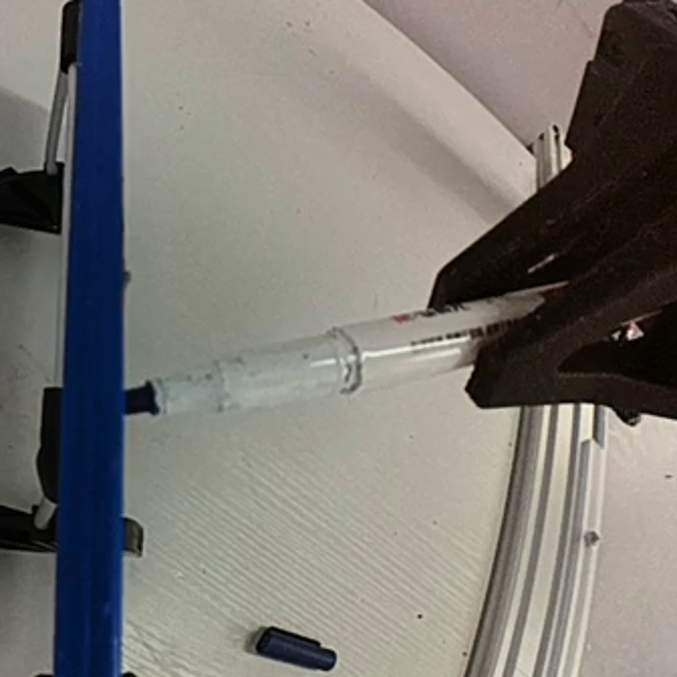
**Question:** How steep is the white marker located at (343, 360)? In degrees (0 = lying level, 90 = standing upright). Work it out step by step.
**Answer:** Ends: right (555, 305); left (130, 410)
Axis, left to right (right, down, forward): x=0.84, y=-0.19, z=0.51
Up: x=0.62, y=-0.42, z=-0.67
Result: 15 degrees

